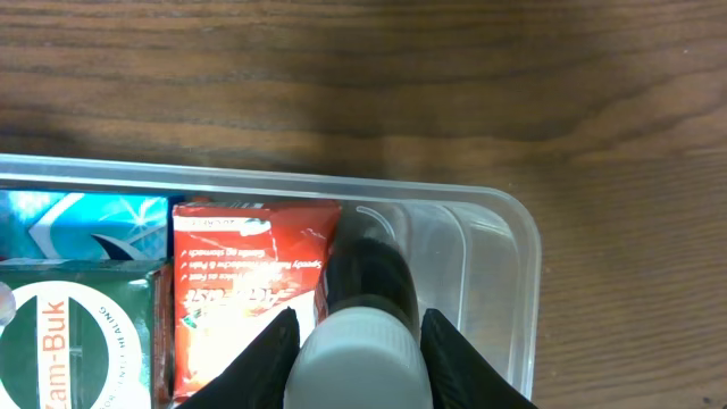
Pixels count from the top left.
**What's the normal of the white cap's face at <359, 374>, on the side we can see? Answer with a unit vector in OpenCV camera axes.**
[0.00, -0.20, -0.98]

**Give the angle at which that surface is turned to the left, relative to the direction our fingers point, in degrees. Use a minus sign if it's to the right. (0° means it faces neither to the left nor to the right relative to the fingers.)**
0

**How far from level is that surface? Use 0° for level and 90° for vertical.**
18 deg

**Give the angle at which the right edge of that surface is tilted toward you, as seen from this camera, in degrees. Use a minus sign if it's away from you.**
0

